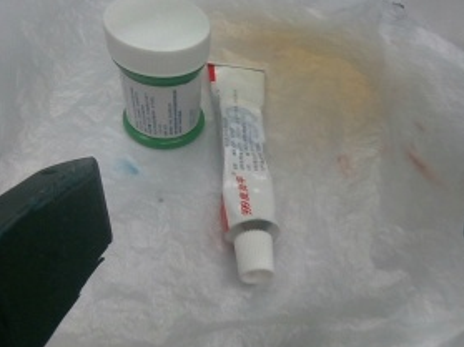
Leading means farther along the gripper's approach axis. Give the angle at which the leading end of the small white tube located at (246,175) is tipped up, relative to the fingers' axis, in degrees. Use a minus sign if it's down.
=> 37
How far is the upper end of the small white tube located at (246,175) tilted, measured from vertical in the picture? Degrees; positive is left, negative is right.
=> 5
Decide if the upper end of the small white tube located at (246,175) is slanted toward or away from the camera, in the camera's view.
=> away
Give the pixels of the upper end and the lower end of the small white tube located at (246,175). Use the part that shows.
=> (236,63) and (256,283)
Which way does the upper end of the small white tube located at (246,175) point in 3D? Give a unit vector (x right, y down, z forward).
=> (-0.05, -0.78, 0.63)
